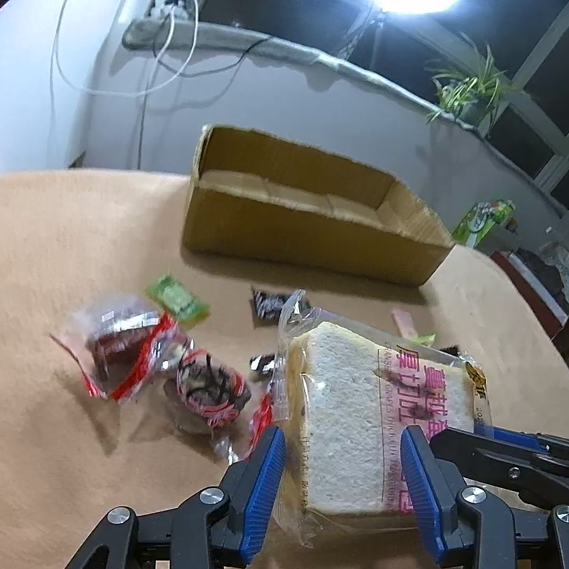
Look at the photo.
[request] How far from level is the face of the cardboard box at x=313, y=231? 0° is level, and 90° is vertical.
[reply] 82°
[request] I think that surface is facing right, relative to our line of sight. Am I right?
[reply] yes
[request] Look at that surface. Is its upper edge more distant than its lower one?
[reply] no
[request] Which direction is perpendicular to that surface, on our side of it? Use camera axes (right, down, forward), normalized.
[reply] x=0.10, y=0.78, z=-0.62
